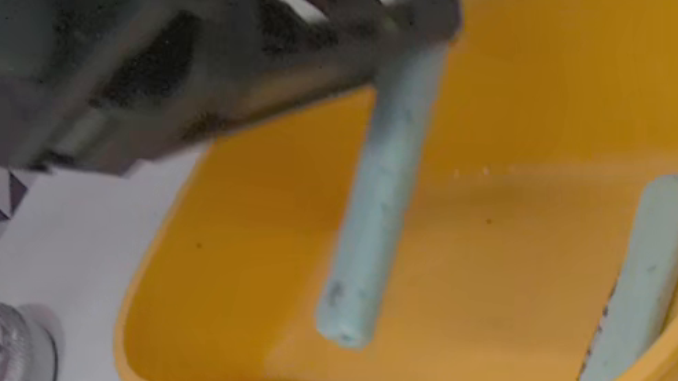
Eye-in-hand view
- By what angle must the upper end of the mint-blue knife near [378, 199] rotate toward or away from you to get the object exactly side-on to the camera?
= turn it 2° toward me
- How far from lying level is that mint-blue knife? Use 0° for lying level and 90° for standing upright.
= 29°
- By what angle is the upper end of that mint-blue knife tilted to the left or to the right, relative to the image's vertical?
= 15° right
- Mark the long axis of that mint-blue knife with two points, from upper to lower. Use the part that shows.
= [423, 35] and [338, 345]
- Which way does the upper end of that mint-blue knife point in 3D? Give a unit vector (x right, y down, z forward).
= (0.32, -0.95, 0.03)
